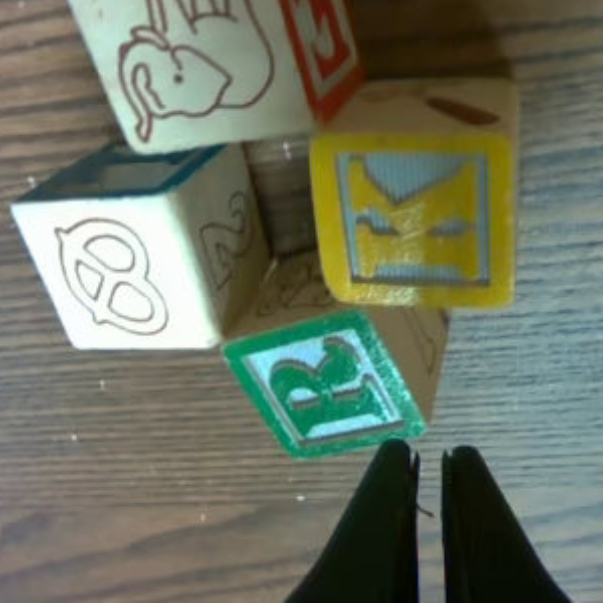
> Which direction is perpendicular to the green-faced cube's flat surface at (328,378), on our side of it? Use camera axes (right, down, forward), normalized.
x=-0.30, y=0.52, z=-0.80
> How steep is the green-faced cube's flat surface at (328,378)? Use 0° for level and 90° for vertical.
1°
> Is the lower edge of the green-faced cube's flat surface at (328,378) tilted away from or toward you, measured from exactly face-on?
away from me
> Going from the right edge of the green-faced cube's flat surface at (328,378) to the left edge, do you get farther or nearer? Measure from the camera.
farther
